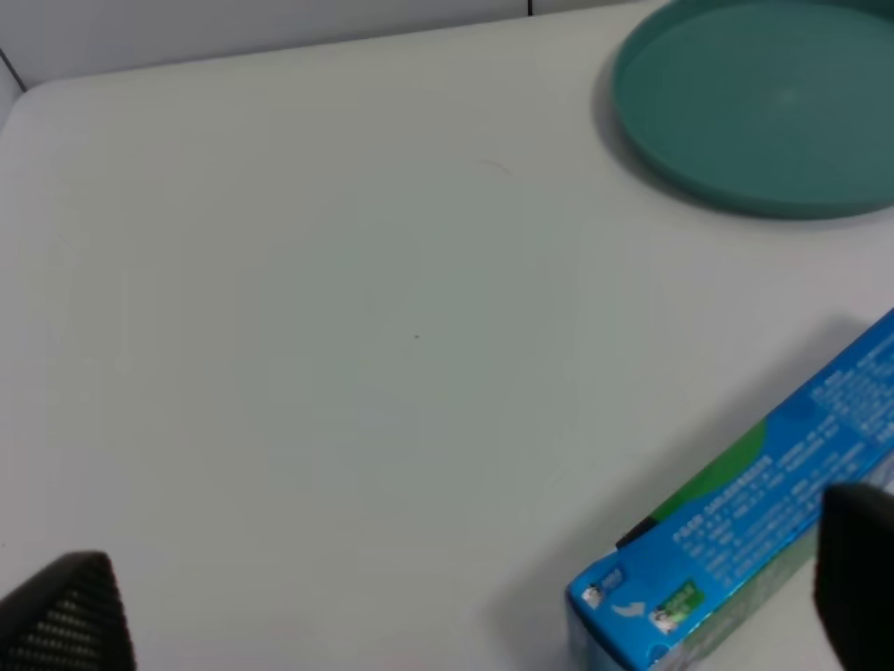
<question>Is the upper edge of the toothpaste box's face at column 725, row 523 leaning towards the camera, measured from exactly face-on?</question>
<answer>no</answer>
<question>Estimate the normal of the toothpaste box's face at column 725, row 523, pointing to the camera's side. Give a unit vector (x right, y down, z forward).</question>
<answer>[-0.10, -0.59, -0.80]</answer>
